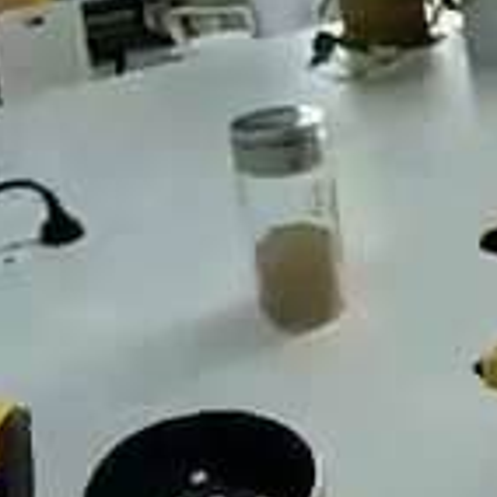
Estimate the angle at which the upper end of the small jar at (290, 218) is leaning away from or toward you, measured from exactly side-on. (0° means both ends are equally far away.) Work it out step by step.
Ends: upper (271, 107); lower (309, 330)
Axis, lower to upper (right, down, forward): [-0.17, -0.88, -0.43]
Result: Toward me by 25 degrees.
